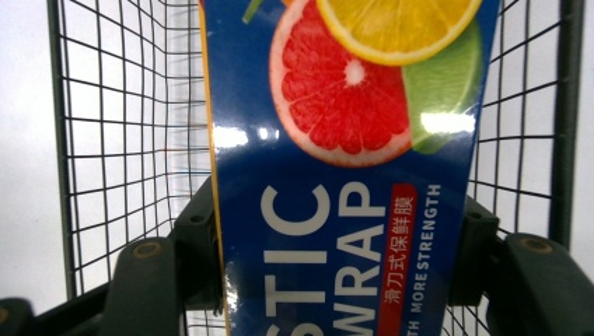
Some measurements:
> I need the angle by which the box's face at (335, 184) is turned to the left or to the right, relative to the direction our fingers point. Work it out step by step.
Normal (right, down, forward): [0.01, 0.25, -0.97]
Fingers: [-0.01, -0.29, 0.96]
Result: 0 degrees
